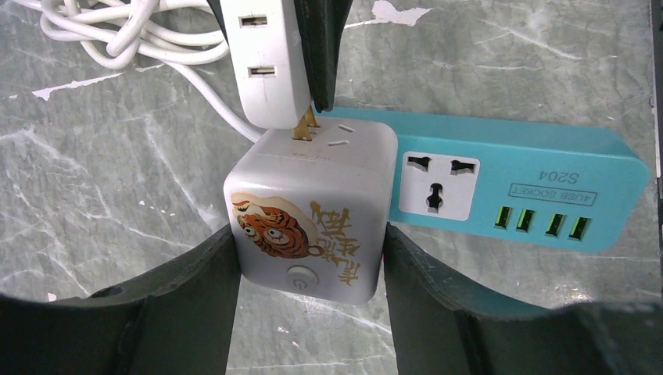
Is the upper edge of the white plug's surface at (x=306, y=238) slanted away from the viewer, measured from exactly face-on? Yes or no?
No
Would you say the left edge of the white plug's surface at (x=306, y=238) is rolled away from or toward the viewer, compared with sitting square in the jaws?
Away
